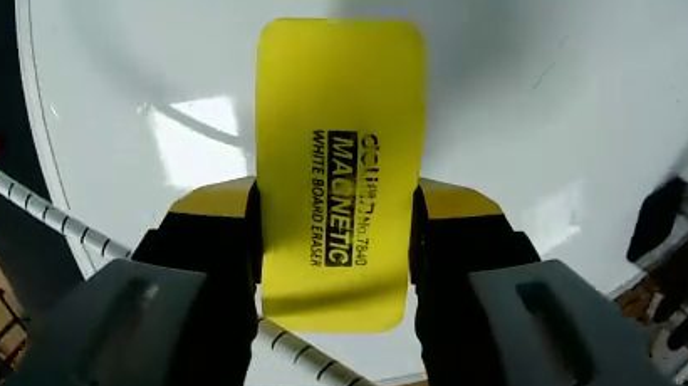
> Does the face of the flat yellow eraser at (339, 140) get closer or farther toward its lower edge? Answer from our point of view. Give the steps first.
Normal (right, down, forward): (0.07, 0.31, -0.95)
Result: Farther.
